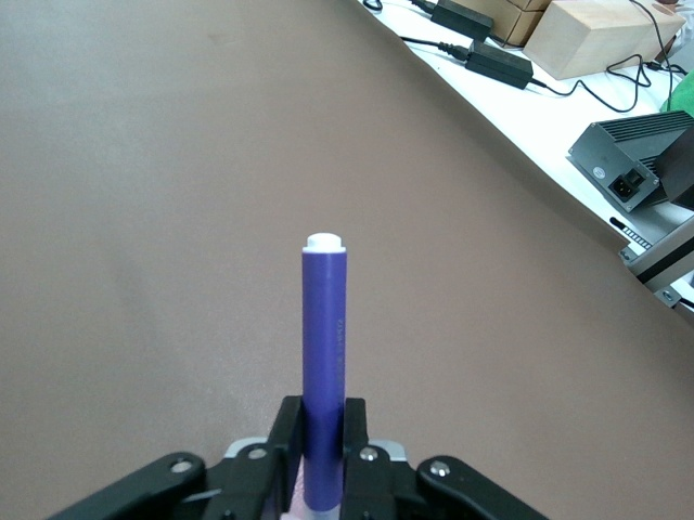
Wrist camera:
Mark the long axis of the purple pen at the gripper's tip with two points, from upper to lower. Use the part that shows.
(326, 233) and (322, 517)

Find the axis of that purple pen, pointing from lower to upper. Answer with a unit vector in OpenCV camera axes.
x=0.02, y=-1.00, z=-0.08

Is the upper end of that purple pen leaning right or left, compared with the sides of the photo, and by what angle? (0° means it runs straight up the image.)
1 degree right

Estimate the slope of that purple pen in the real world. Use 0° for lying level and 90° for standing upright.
41 degrees

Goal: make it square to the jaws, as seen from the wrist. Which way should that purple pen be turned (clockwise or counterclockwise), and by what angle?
turn it 2 degrees counterclockwise

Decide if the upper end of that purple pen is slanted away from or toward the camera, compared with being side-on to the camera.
toward the camera

